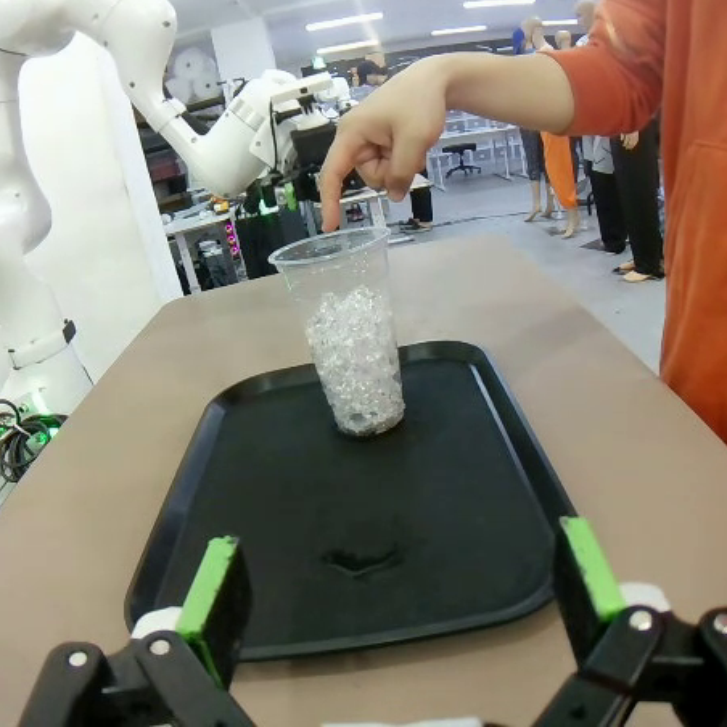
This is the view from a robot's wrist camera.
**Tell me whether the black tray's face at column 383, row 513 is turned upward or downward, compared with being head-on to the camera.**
Upward

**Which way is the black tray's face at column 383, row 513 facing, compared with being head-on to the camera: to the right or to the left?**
To the left

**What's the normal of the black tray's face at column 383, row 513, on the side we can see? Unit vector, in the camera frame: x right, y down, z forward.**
[-0.22, -0.89, -0.40]

